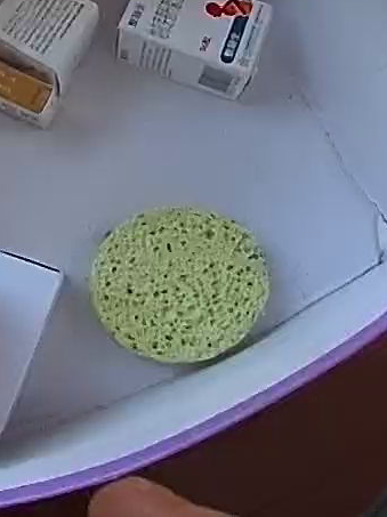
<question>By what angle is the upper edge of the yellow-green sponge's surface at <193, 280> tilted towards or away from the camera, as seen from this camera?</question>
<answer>3° away from the camera</answer>
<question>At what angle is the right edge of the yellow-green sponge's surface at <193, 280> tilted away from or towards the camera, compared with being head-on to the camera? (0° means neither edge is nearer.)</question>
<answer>8° away from the camera</answer>
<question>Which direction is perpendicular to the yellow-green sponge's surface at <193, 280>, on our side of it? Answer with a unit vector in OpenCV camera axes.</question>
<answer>[0.14, -0.08, -0.99]</answer>
